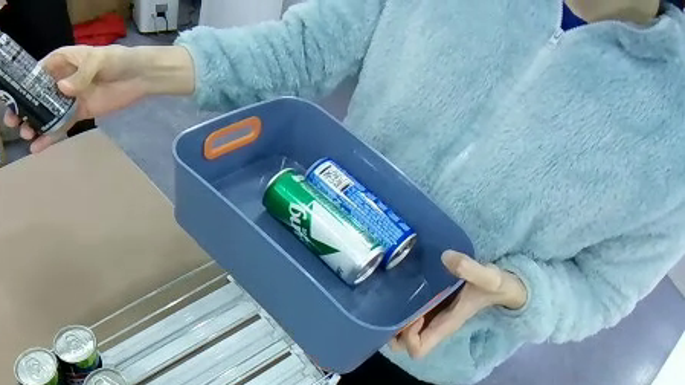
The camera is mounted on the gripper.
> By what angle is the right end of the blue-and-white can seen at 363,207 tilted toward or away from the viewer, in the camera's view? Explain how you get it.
Ends: right 411,250; left 313,165
Axis, left to right (right, down, forward): [0.73, 0.62, -0.29]
Result: Toward the viewer by 14 deg
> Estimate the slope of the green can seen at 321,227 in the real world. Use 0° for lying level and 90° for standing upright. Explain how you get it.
Ends: left 271,181; right 371,274
Axis, right to left (right, down, forward): [-0.72, -0.64, 0.28]
Up: [0.28, -0.70, -0.66]
Result: 3 deg
